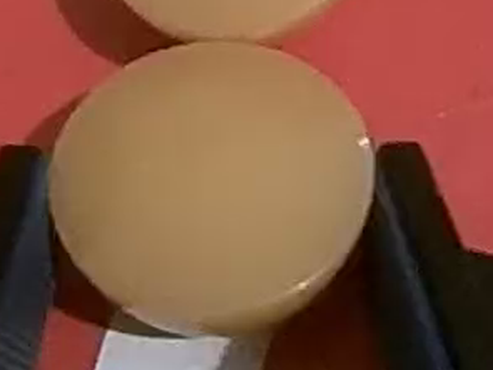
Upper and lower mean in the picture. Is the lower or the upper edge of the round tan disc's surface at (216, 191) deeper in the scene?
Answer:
upper
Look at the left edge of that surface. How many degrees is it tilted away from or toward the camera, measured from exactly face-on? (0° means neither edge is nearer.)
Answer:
away by 5°
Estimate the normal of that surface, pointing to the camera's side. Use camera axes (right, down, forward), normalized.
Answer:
[-0.05, -0.44, -0.90]
